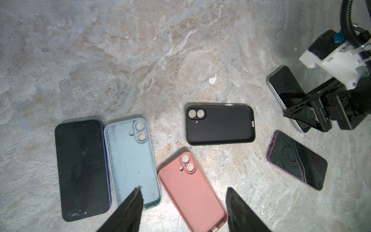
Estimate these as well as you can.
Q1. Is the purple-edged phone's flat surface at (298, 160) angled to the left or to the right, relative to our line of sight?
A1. Right.

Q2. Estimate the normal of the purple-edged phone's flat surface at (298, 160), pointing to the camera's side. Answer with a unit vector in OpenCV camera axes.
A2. x=0.19, y=-0.15, z=-0.97

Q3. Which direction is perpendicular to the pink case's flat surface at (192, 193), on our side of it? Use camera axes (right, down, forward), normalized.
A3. x=0.21, y=-0.12, z=-0.97

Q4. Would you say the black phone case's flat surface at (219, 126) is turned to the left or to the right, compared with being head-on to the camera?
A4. Right.

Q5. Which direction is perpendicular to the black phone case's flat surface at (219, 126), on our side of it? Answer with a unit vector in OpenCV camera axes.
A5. x=0.19, y=-0.14, z=-0.97

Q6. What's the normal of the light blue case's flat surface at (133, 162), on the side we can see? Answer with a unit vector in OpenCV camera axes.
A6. x=0.18, y=-0.12, z=-0.98

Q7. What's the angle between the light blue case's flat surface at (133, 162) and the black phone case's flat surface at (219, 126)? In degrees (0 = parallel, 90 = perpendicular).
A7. 1°.

